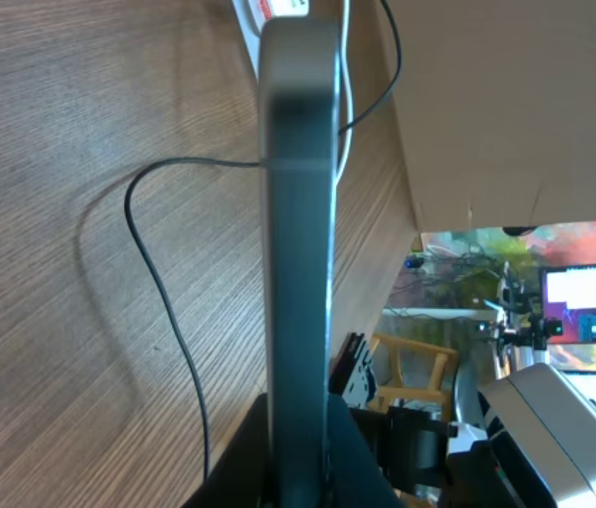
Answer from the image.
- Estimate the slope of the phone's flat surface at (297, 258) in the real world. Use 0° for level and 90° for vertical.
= 59°
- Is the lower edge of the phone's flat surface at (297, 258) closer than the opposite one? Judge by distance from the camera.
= nope
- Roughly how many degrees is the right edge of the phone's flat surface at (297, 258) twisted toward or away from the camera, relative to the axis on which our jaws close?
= 4° away from the camera
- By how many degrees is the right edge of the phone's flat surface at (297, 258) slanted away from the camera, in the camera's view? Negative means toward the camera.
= 4
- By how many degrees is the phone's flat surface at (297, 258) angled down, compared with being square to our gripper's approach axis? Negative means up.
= -3
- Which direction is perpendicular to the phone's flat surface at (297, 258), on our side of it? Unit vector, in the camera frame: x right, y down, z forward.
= x=0.06, y=0.39, z=-0.92
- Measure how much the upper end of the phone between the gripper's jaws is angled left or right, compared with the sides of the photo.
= 1° right
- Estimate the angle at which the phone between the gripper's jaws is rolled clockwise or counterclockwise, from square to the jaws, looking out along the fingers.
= 1° clockwise
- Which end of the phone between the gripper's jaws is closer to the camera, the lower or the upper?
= the upper end
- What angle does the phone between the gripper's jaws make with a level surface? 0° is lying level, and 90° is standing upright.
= 13°
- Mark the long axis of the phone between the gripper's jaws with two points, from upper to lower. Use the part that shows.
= (304, 17) and (295, 507)
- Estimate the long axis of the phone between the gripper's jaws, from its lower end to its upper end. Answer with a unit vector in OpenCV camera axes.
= x=0.02, y=-0.92, z=-0.38
